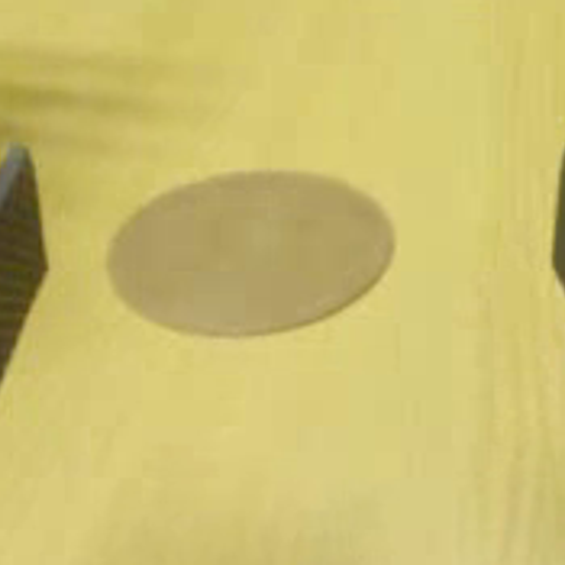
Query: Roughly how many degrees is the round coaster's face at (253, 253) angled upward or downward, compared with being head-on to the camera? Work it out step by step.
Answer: Normal (right, down, forward): x=-0.16, y=-0.69, z=-0.71
Result: 46° up.
